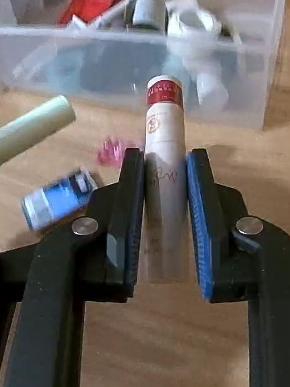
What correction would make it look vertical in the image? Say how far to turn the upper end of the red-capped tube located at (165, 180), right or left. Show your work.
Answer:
Ends: upper (163, 75); lower (166, 283)
Result: turn it 1° right
